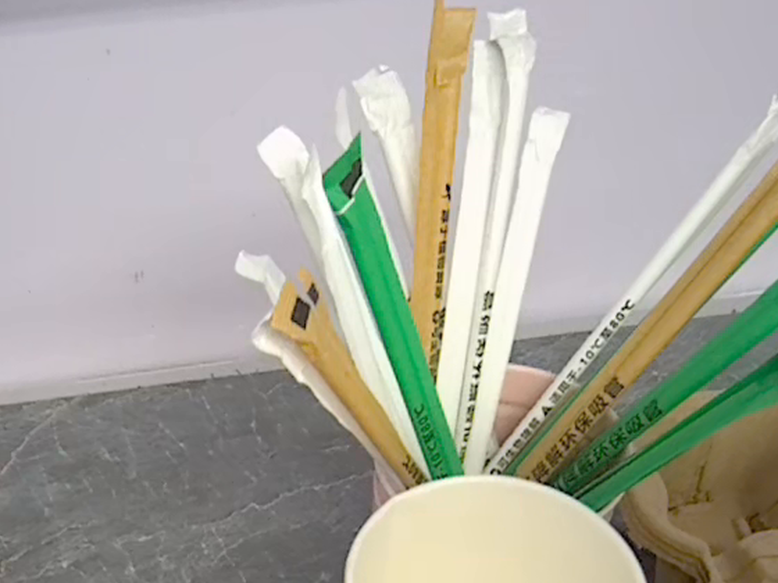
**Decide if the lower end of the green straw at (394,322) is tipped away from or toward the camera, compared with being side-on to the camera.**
Away

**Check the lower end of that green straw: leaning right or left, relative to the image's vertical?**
Right

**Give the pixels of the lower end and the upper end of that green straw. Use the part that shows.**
(449,477) and (334,151)

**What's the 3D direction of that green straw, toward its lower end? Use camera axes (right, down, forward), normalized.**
x=0.35, y=0.77, z=0.53

